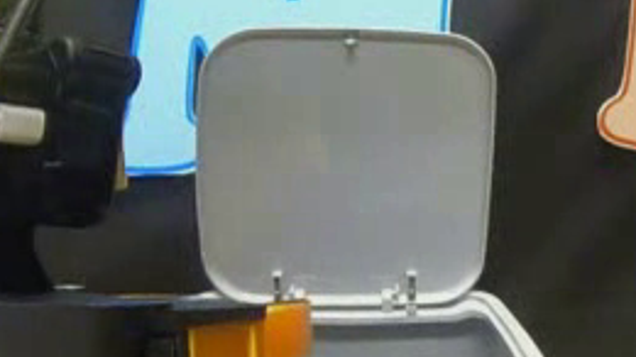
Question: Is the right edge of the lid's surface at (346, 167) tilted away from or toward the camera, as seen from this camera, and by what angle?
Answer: Toward by 2 degrees.

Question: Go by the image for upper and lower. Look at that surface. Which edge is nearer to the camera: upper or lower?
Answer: Upper.

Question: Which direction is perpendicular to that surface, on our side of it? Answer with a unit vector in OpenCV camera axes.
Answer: (-0.07, 0.18, -0.98)

